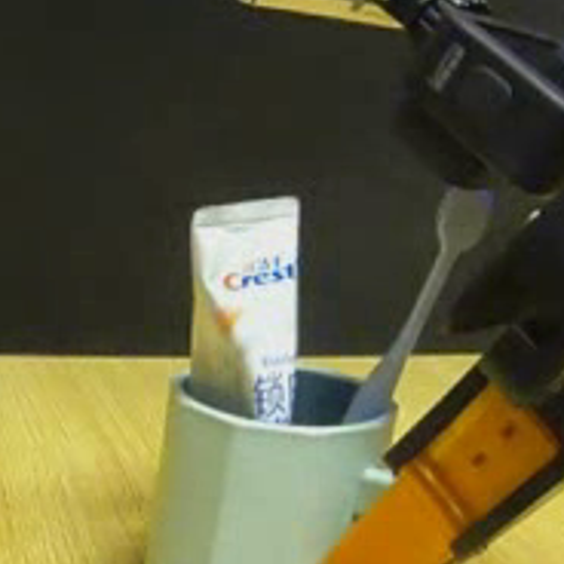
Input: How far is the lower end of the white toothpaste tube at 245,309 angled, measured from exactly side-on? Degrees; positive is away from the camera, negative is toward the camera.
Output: 16
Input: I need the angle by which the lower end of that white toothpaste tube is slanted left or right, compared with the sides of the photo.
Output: Left by 1°.
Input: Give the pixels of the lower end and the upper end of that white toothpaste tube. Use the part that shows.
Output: 242,420 and 245,197
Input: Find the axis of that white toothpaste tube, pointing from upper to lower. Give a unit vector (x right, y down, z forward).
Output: (-0.01, 0.97, 0.24)
